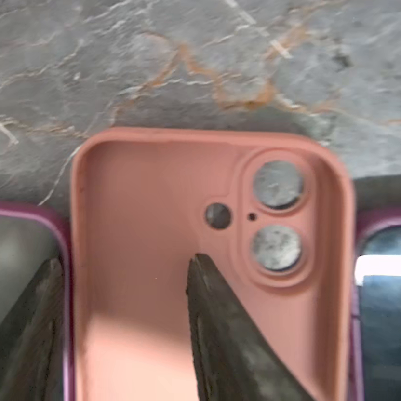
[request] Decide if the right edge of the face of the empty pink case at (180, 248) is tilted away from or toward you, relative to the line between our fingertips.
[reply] Toward.
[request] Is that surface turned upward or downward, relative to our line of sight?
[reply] Down.
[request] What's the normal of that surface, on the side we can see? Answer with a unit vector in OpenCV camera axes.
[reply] [-0.01, 0.35, -0.94]
